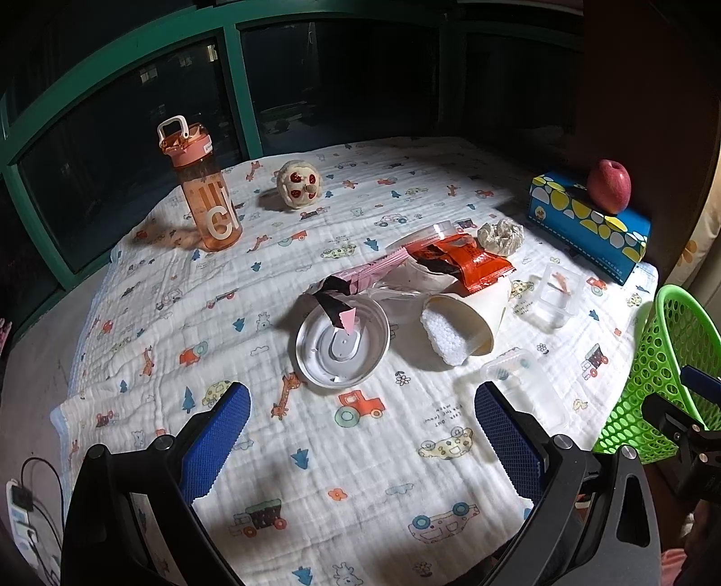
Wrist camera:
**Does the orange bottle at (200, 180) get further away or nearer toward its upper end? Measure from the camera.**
Nearer

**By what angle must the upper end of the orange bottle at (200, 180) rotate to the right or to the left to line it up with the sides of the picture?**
Turn it 21° right

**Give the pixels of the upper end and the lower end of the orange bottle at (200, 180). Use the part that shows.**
(177, 114) and (228, 247)

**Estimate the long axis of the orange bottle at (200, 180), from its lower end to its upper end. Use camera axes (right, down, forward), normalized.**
(-0.09, -0.69, -0.72)

